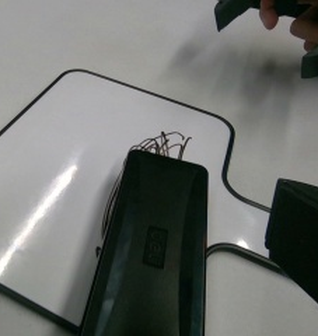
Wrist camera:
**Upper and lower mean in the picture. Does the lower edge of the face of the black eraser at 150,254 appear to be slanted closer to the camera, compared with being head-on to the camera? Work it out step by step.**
Normal (right, down, forward): (0.27, -0.64, -0.72)
Result: yes

